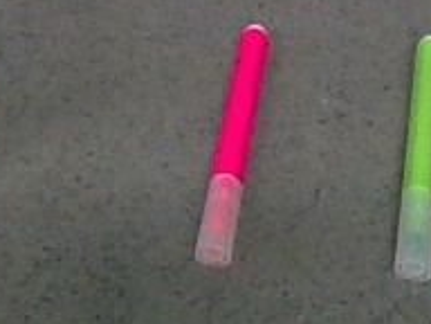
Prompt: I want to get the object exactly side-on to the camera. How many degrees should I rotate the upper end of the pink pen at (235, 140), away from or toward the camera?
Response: Turn it toward the camera by 37 degrees.

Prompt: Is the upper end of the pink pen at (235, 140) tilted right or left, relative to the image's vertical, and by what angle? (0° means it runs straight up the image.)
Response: Right by 11 degrees.

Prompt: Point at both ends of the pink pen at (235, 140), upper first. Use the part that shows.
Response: (259, 25) and (210, 265)

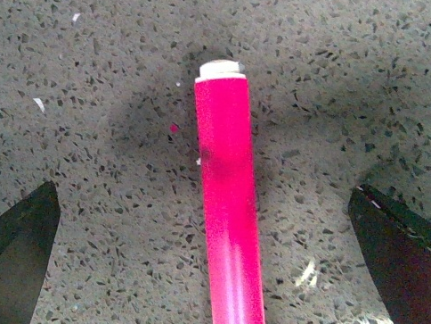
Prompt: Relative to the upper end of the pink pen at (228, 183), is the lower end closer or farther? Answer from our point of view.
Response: Farther.

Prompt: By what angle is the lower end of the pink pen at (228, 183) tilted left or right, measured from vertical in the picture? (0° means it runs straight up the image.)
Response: Right by 4 degrees.

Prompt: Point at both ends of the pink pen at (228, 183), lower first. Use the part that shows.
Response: (238, 323) and (219, 60)

